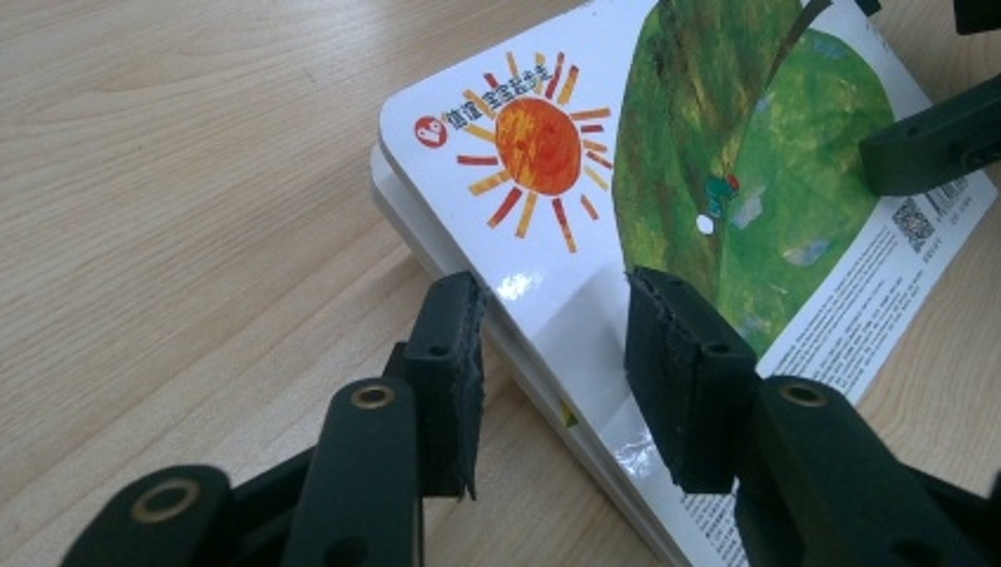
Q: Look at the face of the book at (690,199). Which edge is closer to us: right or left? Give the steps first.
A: Normal (right, down, forward): (0.40, -0.15, -0.91)
Result: the left edge
